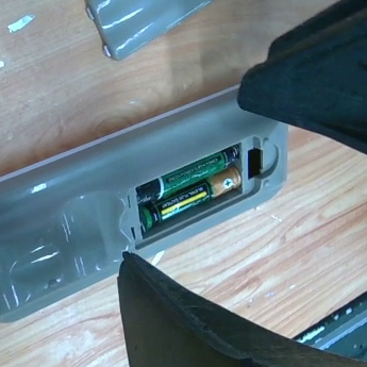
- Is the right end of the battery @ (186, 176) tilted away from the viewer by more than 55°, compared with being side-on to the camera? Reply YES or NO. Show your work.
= Ends: right (240, 151); left (136, 199)
Axis, left to right (right, down, forward): x=0.76, y=-0.36, z=0.53
Result: NO
